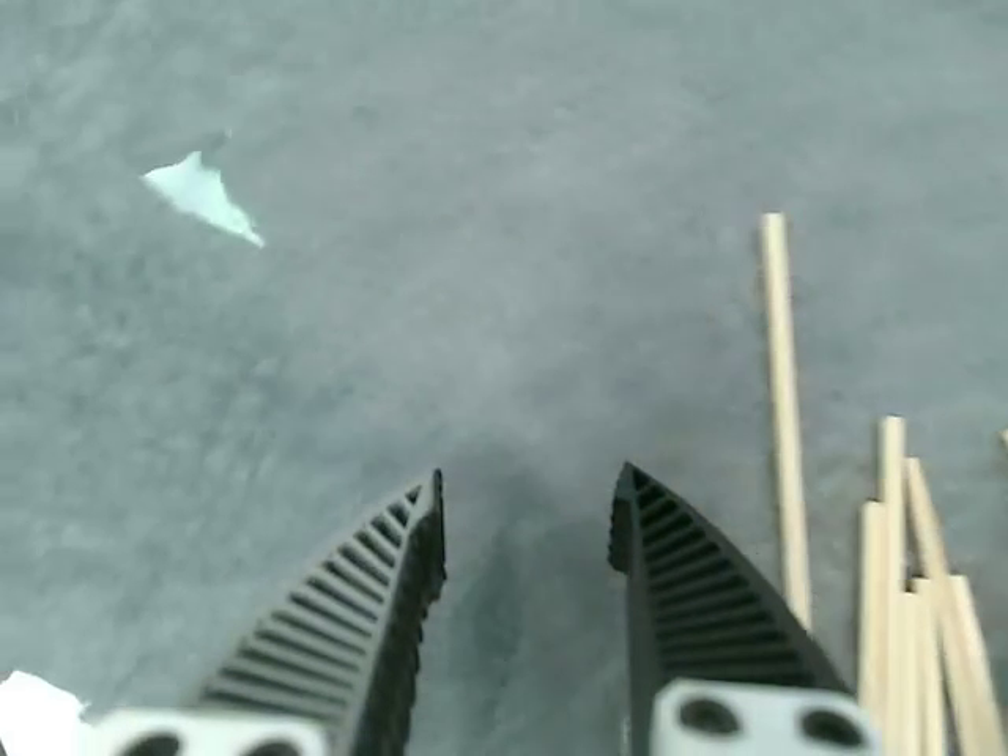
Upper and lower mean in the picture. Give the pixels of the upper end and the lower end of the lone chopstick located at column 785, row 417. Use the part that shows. column 772, row 212 and column 800, row 630
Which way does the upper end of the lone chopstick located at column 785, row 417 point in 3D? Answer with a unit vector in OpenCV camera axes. x=0.06, y=-0.95, z=0.31
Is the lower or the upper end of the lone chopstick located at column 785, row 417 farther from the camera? The upper end
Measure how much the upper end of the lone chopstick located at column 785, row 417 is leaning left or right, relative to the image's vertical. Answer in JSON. {"direction": "left", "degrees": 4}
